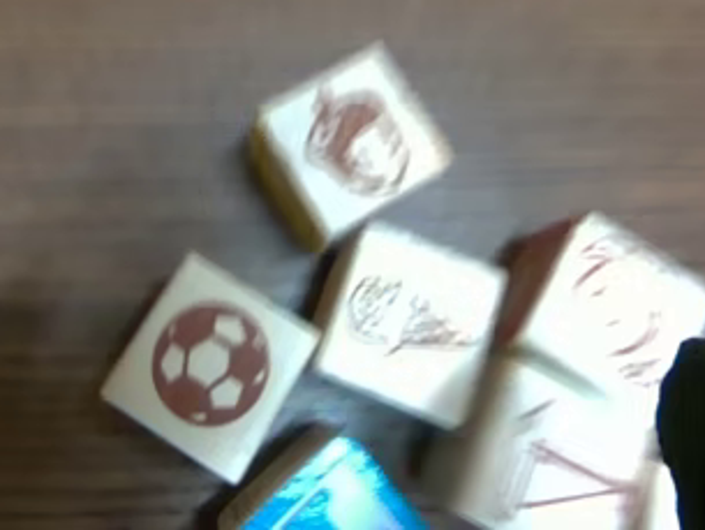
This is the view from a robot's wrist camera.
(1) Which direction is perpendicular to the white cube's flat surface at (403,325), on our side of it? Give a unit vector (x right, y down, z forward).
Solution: [0.17, -0.13, -0.98]
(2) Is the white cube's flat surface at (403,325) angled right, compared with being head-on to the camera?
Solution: yes
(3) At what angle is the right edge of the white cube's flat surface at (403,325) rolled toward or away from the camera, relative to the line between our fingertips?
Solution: away by 4 deg
